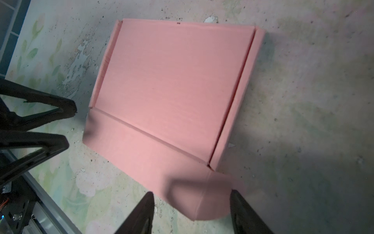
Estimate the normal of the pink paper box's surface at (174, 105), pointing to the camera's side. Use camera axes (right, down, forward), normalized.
x=-0.38, y=-0.16, z=-0.91
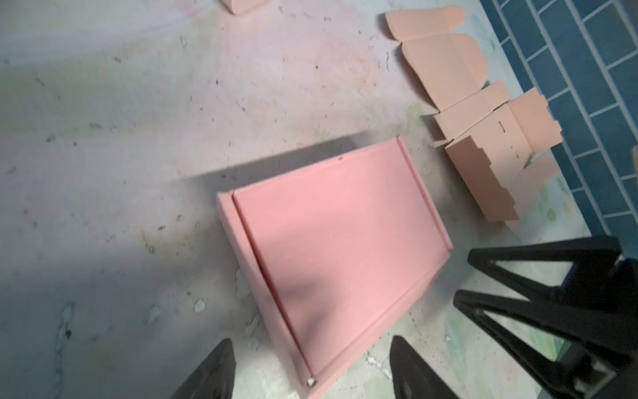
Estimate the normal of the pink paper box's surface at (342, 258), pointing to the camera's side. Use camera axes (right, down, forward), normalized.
x=0.46, y=-0.32, z=-0.83
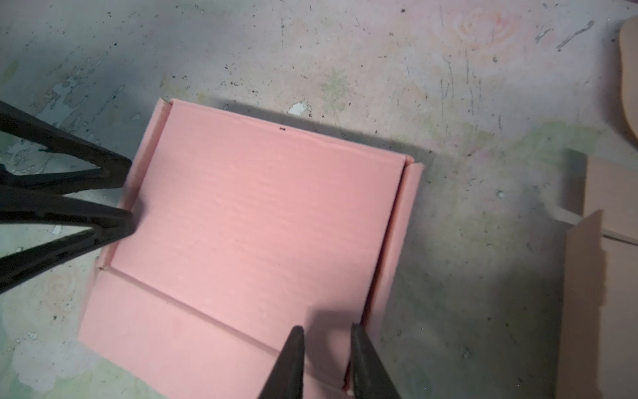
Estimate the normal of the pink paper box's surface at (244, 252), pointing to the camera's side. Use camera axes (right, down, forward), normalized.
x=-0.20, y=-0.21, z=-0.96
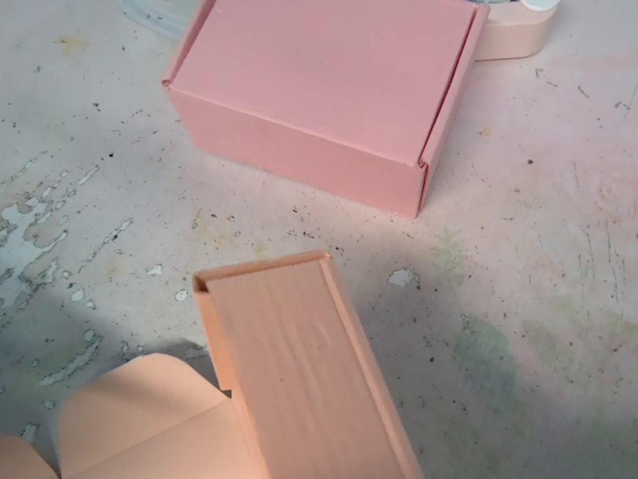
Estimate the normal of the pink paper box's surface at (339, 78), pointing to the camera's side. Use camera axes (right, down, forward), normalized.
x=-0.15, y=-0.46, z=-0.87
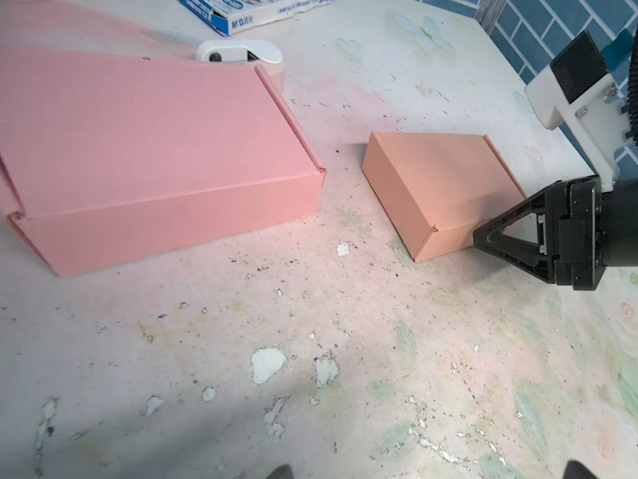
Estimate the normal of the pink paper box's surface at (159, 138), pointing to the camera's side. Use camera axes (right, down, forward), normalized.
x=0.20, y=-0.58, z=-0.79
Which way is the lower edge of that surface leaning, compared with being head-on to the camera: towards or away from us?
Towards us.
